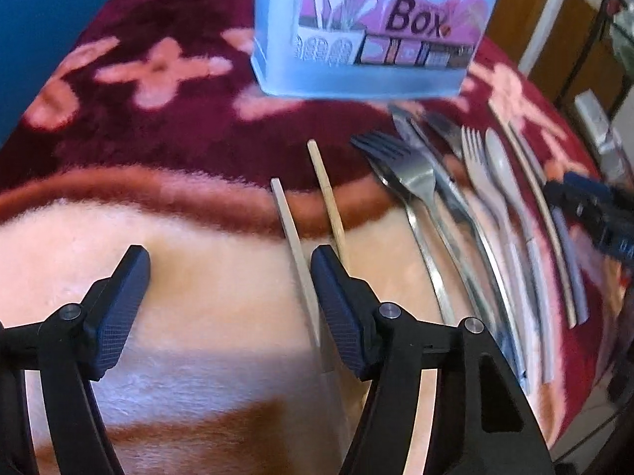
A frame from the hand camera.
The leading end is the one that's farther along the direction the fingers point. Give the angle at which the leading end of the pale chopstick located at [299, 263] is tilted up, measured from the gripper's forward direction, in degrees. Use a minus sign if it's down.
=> 40
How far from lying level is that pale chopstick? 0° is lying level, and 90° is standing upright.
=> 3 deg
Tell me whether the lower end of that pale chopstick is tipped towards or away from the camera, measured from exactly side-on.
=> towards the camera
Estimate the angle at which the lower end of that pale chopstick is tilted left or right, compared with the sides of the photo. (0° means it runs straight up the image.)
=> right by 16 deg
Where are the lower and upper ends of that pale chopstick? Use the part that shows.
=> [322, 349] and [274, 178]
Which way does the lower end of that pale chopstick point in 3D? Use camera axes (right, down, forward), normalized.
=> (0.30, 0.90, -0.31)
